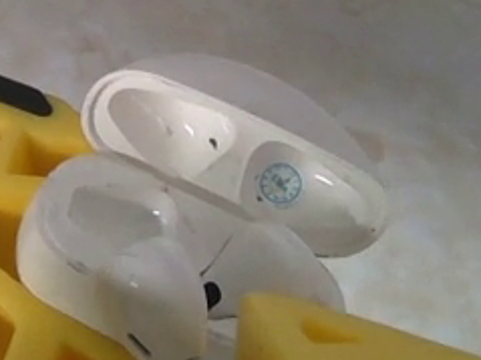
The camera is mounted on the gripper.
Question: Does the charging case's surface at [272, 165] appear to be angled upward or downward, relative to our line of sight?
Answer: Down.

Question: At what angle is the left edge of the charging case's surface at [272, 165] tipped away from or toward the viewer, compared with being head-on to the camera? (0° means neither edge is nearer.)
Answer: Away by 1°.

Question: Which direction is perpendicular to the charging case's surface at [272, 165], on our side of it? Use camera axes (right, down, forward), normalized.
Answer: x=-0.05, y=0.55, z=-0.83

